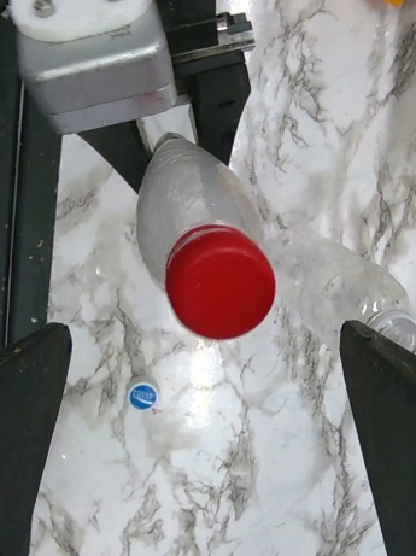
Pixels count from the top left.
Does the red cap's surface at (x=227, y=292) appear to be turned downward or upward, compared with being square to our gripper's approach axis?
upward
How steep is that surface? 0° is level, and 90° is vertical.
5 deg
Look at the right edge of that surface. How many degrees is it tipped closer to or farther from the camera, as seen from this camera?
farther from the camera by 7 deg
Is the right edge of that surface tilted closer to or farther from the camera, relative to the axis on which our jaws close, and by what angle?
farther from the camera by 6 deg
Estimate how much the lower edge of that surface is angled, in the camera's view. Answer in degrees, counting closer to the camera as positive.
-17
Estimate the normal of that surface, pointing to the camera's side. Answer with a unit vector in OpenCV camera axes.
[0.08, 0.27, -0.96]
